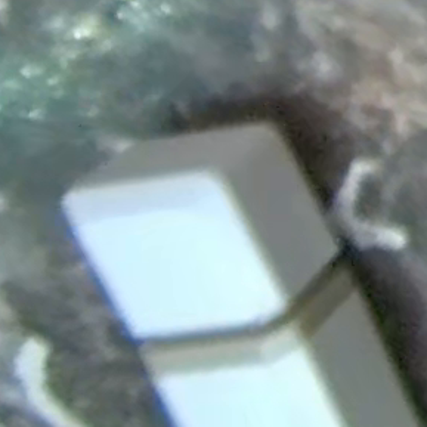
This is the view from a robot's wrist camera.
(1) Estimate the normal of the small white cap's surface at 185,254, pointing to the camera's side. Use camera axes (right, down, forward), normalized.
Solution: [-0.64, 0.57, -0.52]
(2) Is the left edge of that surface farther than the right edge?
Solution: Yes.
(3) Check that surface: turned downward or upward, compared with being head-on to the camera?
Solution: Downward.
